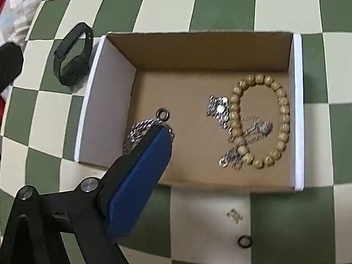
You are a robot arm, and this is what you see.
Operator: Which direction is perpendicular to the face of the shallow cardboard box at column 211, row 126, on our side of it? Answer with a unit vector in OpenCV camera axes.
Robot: x=-0.35, y=-0.18, z=-0.92
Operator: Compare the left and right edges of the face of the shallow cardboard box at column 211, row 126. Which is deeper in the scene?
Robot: left
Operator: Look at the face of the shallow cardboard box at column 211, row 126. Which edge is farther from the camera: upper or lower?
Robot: upper
